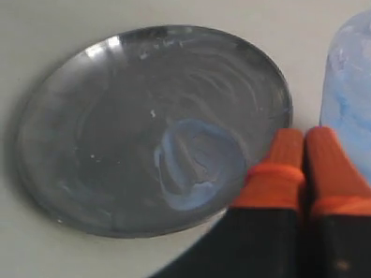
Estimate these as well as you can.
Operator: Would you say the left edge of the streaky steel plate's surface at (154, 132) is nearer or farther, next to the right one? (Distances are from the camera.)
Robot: Farther
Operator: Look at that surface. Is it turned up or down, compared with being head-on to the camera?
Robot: Up
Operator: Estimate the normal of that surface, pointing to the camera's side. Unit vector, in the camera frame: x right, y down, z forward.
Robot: [-0.10, -0.60, -0.80]
